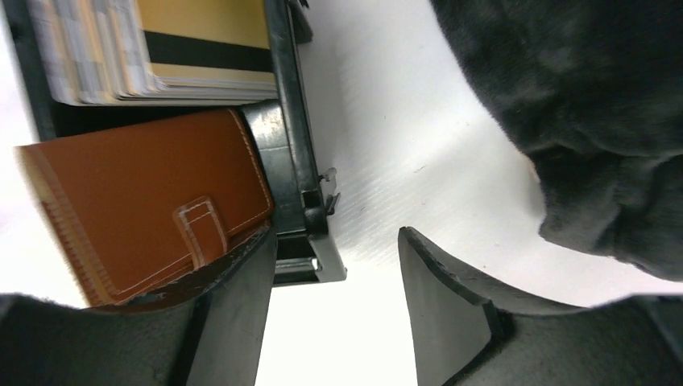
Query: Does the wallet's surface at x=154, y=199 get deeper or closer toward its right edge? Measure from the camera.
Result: deeper
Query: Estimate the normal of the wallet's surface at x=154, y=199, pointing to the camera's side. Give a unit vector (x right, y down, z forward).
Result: x=0.77, y=-0.16, z=-0.61
